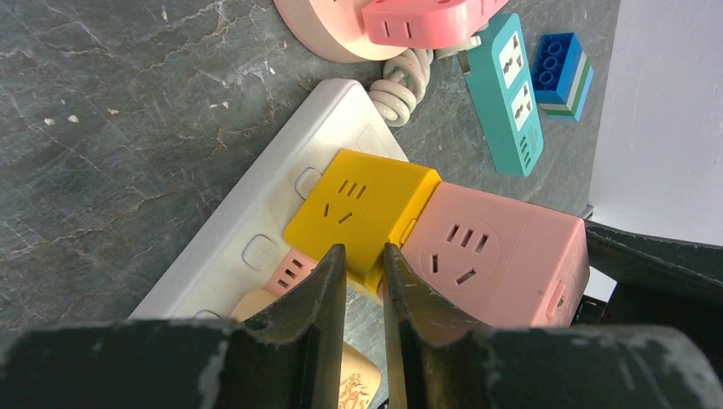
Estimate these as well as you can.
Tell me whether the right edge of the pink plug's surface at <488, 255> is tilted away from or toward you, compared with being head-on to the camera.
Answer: Toward
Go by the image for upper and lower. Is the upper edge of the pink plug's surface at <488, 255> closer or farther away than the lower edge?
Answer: Farther away
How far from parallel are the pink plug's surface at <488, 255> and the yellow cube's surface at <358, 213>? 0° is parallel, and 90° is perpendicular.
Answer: 5°
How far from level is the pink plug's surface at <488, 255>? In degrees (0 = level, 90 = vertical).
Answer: 83°
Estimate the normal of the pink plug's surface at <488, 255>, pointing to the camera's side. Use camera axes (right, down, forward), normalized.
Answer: (-0.46, -0.44, -0.77)
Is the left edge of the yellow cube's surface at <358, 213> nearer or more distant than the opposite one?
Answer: More distant
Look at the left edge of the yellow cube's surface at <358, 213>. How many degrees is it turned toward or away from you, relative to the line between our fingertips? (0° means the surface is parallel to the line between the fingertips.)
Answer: 31° away
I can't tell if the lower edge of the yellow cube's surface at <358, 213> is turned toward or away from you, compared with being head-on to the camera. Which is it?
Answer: Toward
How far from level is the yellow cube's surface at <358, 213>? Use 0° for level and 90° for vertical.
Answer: 88°
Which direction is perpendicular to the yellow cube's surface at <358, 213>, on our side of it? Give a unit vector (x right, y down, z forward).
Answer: (-0.52, -0.46, -0.72)
